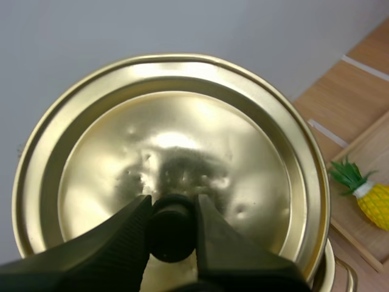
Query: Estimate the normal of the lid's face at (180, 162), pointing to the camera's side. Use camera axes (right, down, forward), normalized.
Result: (-0.02, 0.04, -1.00)
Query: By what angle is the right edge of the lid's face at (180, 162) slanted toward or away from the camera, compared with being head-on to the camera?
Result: 4 deg toward.
